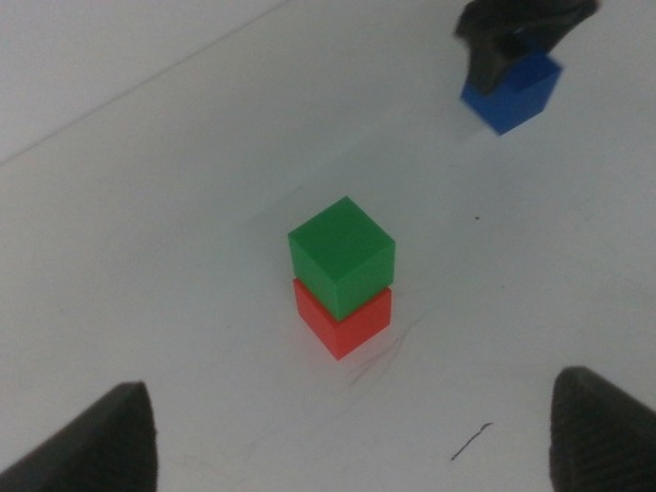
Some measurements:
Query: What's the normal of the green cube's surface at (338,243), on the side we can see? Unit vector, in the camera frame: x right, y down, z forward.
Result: x=-0.03, y=-0.50, z=-0.87
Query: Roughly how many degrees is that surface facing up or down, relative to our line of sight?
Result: 30° up.
